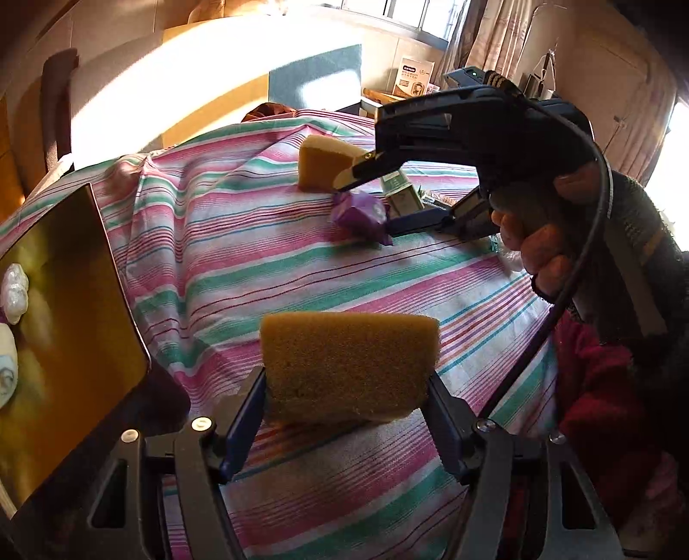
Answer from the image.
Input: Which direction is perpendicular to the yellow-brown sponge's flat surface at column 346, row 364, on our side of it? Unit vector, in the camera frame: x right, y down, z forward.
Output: [-0.05, -0.18, -0.98]
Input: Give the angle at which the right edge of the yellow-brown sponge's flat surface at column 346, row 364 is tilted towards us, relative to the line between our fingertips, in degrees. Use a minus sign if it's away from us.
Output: 4
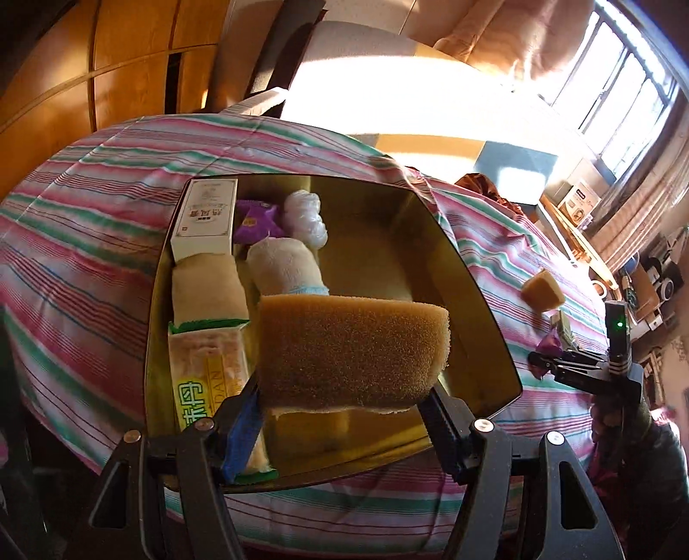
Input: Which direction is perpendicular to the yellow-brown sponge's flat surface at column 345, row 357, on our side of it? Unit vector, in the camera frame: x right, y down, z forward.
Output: [0.06, -0.20, -0.98]
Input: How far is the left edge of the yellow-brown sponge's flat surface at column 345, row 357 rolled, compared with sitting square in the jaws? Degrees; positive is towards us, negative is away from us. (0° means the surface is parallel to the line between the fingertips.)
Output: 2
